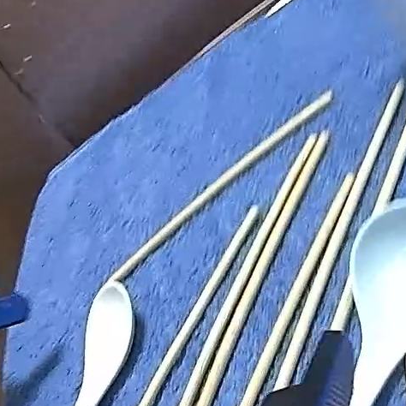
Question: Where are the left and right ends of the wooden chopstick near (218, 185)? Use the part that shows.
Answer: (110, 282) and (333, 93)

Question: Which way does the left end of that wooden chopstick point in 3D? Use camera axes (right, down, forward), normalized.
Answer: [-0.76, 0.63, 0.17]

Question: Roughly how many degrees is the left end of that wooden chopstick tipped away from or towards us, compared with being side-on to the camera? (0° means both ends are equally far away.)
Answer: Away from us by 8°.

